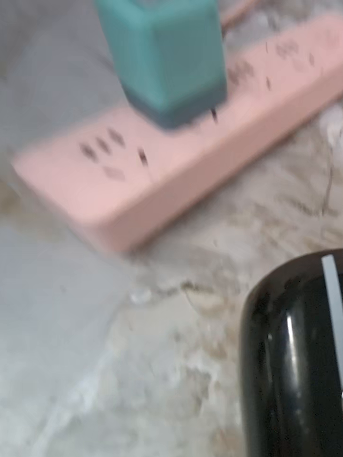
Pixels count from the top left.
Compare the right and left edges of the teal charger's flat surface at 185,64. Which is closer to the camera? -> The left edge
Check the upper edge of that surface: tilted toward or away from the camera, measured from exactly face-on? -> Toward the camera
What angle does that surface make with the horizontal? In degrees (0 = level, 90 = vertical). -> 81°
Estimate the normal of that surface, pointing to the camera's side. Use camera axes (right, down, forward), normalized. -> (0.61, 0.55, -0.57)
